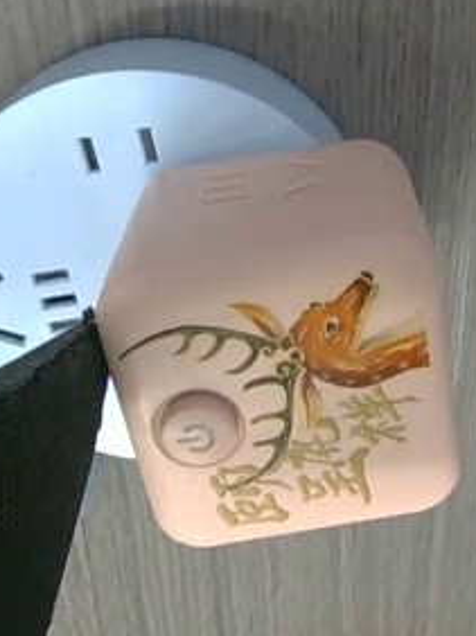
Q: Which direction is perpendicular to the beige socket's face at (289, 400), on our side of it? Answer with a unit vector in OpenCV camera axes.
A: (-0.05, 0.47, -0.88)
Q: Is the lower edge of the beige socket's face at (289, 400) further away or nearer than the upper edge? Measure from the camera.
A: further away
